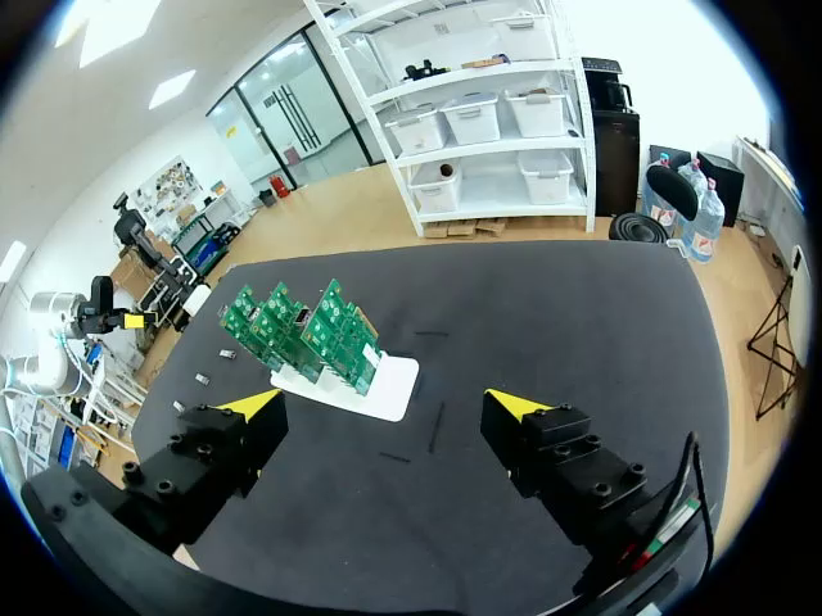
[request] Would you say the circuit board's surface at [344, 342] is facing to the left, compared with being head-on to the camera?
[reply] Nope.
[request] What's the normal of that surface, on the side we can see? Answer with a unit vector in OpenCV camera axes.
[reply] (0.91, 0.05, -0.41)
